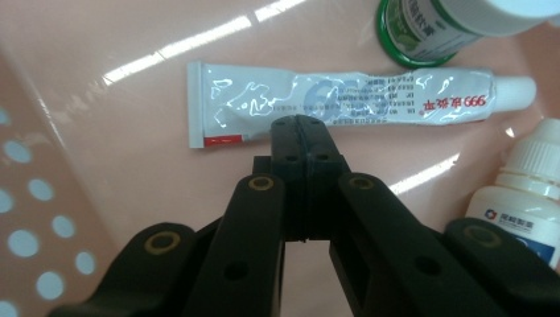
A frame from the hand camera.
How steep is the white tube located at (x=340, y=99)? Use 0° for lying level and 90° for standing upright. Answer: 8°.
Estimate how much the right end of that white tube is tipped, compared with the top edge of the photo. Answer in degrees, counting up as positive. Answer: 1
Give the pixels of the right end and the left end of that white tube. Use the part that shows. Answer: (x=534, y=95) and (x=186, y=102)
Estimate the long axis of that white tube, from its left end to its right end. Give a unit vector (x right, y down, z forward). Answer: [0.99, 0.00, -0.10]
